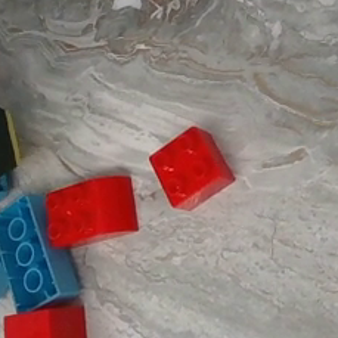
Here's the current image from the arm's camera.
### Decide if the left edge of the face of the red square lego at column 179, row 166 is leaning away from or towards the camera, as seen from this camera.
away

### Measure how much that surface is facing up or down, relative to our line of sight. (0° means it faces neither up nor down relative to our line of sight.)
up by 7 deg

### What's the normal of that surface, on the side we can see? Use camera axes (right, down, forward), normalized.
[-0.47, -0.11, -0.88]

